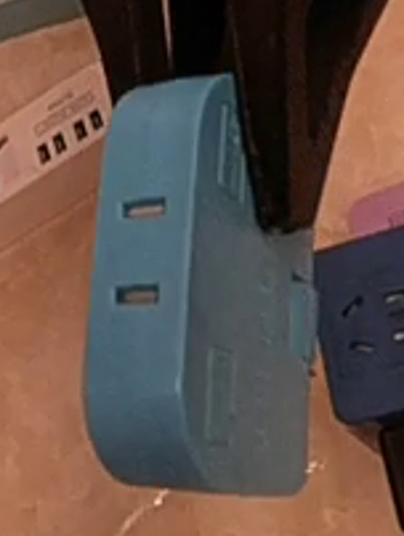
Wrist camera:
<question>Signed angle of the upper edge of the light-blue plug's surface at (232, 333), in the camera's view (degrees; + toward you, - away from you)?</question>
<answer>-5</answer>
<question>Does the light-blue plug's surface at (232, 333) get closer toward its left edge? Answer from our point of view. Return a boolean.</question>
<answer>True</answer>
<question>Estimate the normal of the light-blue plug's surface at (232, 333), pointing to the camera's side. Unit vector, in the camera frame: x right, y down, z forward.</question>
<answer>x=0.88, y=-0.06, z=-0.46</answer>
